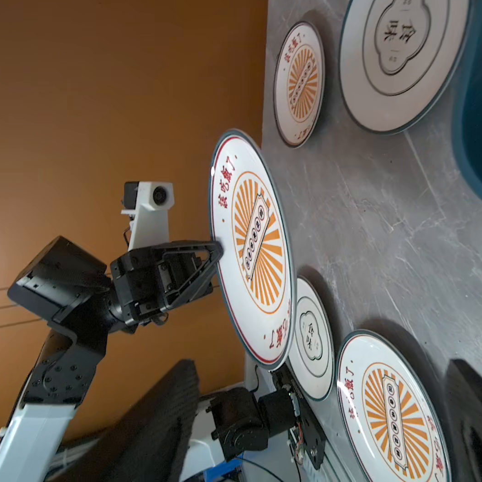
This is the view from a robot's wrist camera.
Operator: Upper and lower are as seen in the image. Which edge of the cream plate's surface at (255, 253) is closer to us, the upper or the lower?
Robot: upper
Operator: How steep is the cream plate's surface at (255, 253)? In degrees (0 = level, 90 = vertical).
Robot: 6 deg
